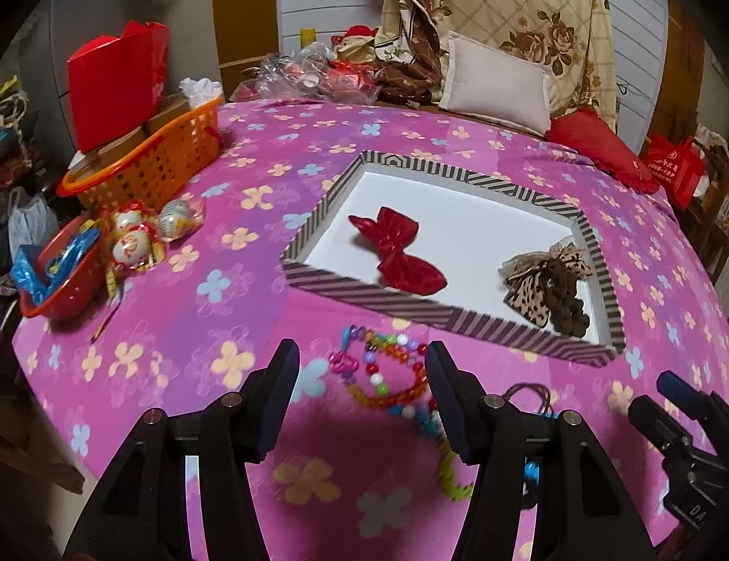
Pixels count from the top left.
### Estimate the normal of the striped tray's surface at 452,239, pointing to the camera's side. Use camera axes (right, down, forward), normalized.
[0.01, -0.63, -0.78]

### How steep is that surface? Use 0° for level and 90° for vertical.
1 degree

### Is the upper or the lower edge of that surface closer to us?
lower

